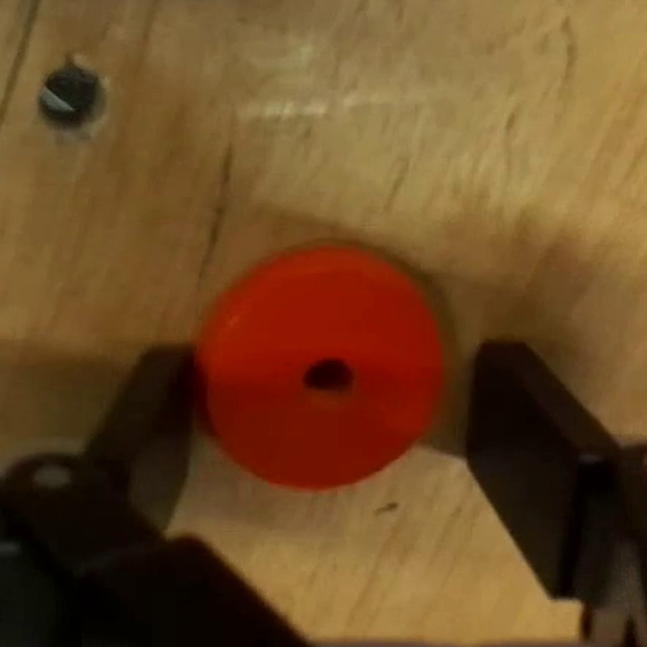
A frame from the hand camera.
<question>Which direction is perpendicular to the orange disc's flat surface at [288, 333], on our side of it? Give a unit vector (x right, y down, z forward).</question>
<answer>x=0.25, y=0.33, z=-0.91</answer>
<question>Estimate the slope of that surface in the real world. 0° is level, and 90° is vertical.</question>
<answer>3 degrees</answer>
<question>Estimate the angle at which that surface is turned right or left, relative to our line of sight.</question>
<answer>13 degrees right</answer>
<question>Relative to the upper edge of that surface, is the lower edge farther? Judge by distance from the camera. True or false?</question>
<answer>true</answer>
